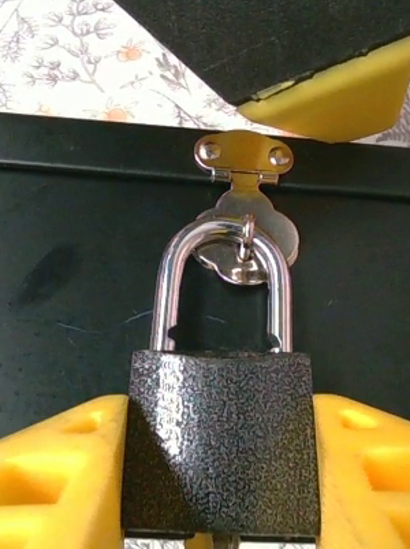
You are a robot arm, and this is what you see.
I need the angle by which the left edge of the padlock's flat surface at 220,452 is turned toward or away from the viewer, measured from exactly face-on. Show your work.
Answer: Normal (right, down, forward): x=-0.02, y=-0.35, z=-0.94
Result: 0°.
